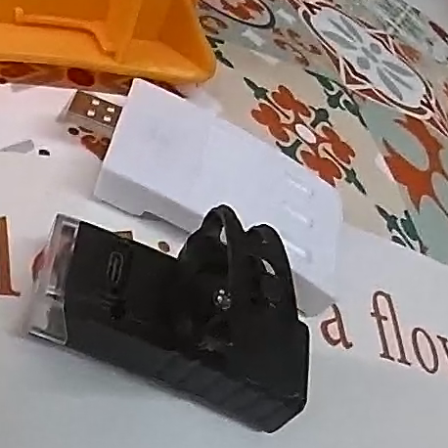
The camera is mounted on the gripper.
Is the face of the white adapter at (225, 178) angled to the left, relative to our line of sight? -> Nope.
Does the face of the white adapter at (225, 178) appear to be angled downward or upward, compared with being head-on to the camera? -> Up.
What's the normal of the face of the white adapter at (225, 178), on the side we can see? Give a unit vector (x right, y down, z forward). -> (0.45, -0.55, -0.70)
